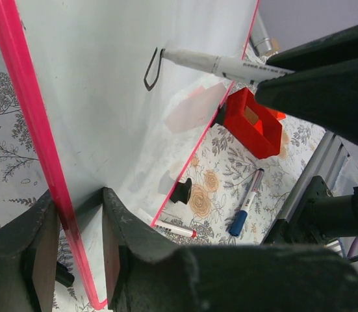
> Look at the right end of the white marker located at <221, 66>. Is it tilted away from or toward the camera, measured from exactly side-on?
toward
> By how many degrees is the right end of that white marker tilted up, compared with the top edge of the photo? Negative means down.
-12
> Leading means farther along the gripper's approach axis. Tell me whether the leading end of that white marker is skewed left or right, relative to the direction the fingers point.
left
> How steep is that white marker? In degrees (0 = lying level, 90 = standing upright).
42°
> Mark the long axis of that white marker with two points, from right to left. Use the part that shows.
<289, 81> and <162, 53>
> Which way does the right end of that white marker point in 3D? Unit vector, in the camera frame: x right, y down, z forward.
x=0.91, y=0.37, z=-0.19
